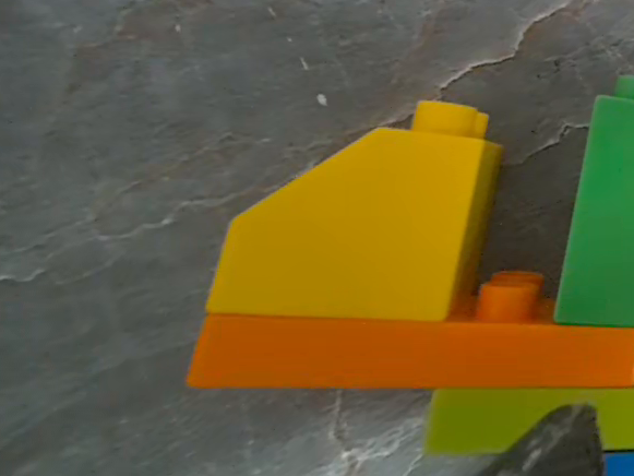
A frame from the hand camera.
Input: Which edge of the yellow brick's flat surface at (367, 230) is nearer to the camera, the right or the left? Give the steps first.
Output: Normal (right, down, forward): [-0.26, -0.01, -0.97]
Result: Right.
